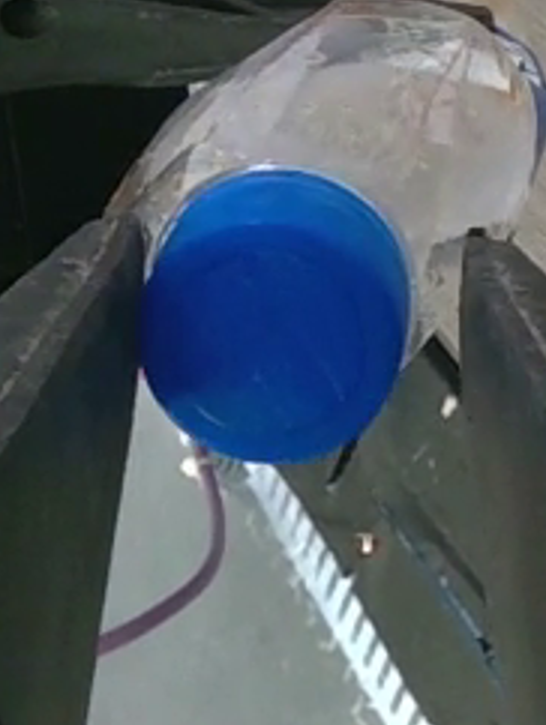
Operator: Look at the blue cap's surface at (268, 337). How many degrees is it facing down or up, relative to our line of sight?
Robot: down by 29 degrees
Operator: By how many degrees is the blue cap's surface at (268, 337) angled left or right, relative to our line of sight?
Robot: left by 4 degrees
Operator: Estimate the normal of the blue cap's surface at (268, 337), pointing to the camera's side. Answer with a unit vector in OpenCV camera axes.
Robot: [-0.05, 0.50, -0.86]
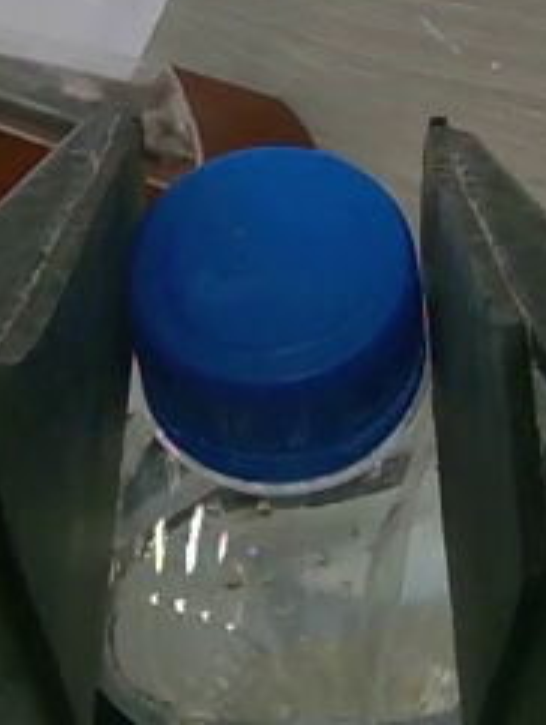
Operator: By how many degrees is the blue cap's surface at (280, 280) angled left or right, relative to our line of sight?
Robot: left by 2 degrees
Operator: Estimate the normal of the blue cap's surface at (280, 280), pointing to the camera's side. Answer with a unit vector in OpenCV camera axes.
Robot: [-0.04, -0.39, -0.92]
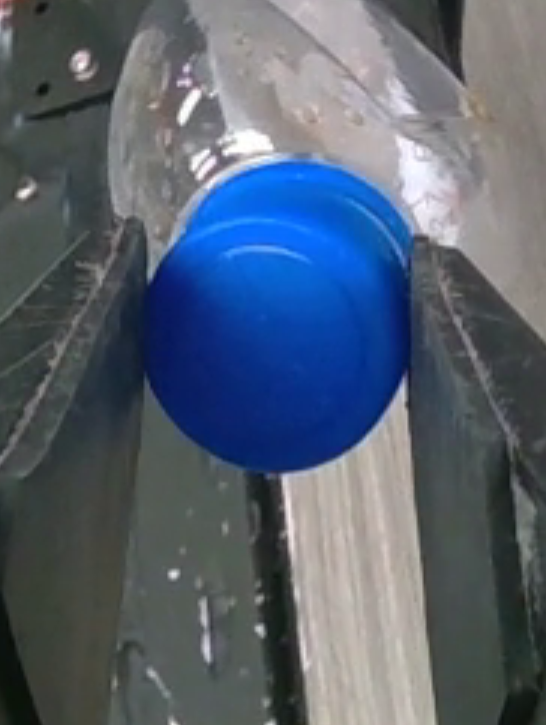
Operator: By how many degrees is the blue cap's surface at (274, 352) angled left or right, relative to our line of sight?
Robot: left by 7 degrees
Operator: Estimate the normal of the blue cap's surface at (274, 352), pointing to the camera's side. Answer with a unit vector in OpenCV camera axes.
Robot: [-0.12, 0.34, -0.93]
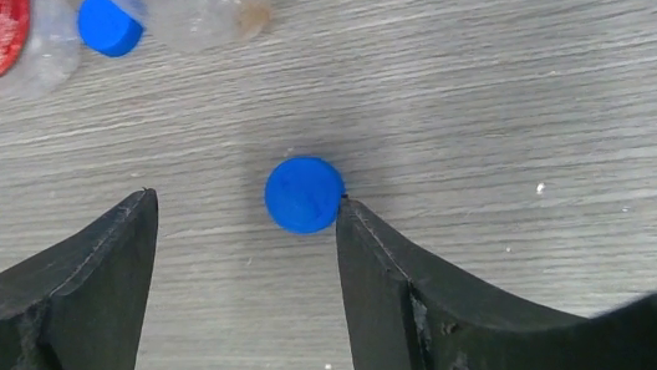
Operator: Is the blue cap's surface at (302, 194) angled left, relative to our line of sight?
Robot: yes
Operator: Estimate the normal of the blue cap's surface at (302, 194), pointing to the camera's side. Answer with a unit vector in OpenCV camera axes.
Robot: [-0.16, -0.01, -0.99]
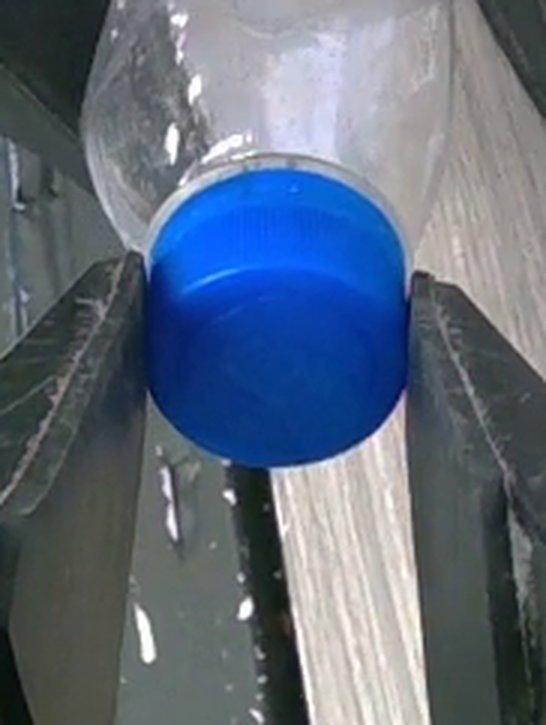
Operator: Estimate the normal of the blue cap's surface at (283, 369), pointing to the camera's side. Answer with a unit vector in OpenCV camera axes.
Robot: [0.01, 0.57, -0.82]
